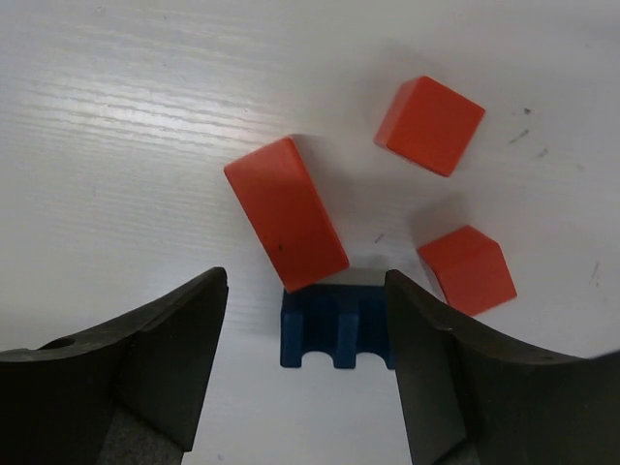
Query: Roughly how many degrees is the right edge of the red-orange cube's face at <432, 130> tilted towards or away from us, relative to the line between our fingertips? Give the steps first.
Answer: Normal (right, down, forward): (-0.01, 0.27, -0.96)
Line between the fingertips: (1.00, 0.00, -0.03)
Result: away from us by 1°
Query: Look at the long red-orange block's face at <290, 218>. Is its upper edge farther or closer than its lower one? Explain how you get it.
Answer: Normal (right, down, forward): (0.00, 0.27, -0.96)
Result: closer
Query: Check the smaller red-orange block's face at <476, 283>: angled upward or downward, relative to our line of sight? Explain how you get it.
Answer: Normal (right, down, forward): (0.01, 0.25, -0.97)
Result: downward
